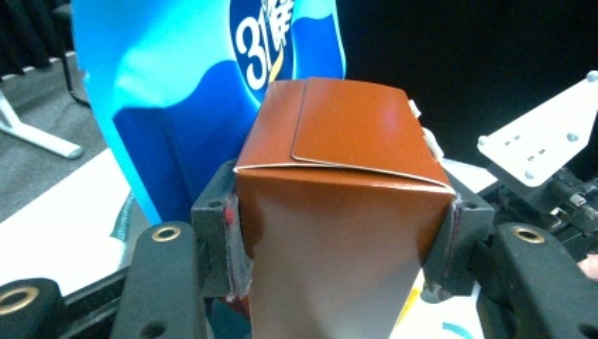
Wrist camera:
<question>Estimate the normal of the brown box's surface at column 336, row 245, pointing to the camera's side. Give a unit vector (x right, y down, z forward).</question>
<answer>[-0.05, 0.54, -0.84]</answer>
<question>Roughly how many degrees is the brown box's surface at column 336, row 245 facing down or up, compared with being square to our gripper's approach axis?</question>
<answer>14 deg down</answer>
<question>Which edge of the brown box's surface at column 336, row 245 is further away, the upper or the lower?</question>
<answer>lower</answer>
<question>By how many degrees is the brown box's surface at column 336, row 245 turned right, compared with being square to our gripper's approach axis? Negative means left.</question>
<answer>-3</answer>
